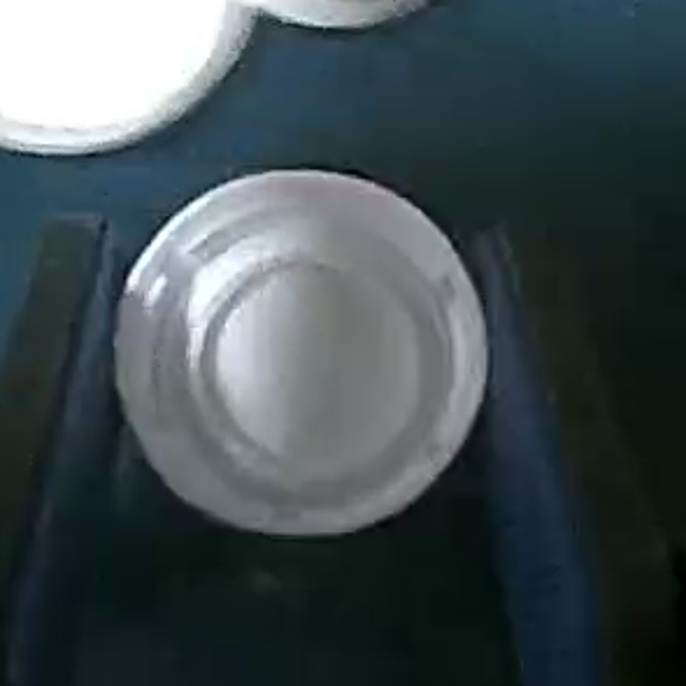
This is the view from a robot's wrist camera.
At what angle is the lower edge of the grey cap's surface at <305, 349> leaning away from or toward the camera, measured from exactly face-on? 1° away from the camera
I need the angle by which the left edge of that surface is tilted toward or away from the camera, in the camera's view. 6° away from the camera
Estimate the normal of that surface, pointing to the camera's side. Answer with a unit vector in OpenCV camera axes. x=-0.08, y=0.02, z=-1.00
